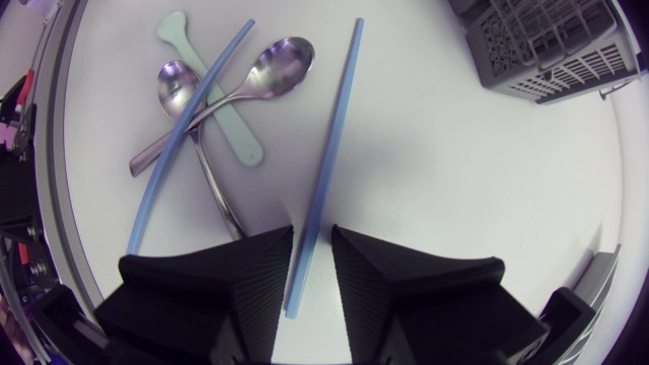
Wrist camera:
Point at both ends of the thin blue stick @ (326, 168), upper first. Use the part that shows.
(361, 18) and (288, 317)
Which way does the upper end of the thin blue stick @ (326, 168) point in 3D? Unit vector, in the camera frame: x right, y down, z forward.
[0.24, -0.97, 0.00]
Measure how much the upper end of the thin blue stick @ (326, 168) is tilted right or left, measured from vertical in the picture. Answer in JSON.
{"direction": "right", "degrees": 14}
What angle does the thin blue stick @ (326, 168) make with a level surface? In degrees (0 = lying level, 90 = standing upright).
1 degree.
